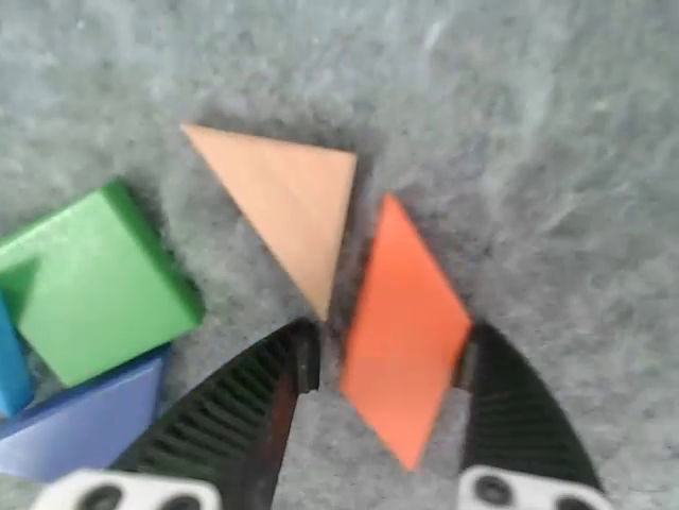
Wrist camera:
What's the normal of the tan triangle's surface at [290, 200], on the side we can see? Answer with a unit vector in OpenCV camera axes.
x=-0.01, y=0.46, z=-0.89
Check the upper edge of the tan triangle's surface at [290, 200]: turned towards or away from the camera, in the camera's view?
Towards.
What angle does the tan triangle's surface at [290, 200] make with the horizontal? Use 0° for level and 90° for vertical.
1°.
